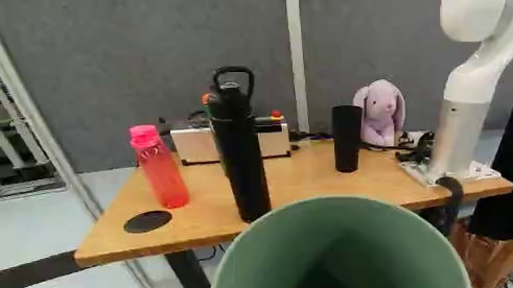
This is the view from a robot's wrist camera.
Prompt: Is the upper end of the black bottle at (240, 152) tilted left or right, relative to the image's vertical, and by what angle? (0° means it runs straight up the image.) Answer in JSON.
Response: {"direction": "left", "degrees": 13}

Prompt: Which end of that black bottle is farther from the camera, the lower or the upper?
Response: Lower.

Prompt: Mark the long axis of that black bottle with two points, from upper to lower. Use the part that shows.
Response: (221, 67) and (256, 220)

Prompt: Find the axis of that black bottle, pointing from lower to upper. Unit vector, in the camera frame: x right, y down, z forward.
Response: (-0.11, -0.95, -0.29)

